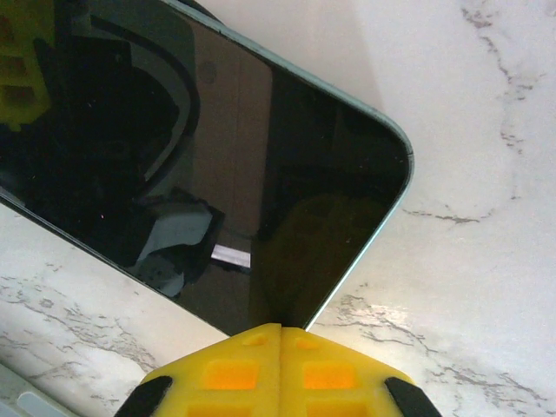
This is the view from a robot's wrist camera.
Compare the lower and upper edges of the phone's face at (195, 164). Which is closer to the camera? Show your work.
Normal (right, down, forward): (-0.16, 0.33, -0.93)
Result: upper
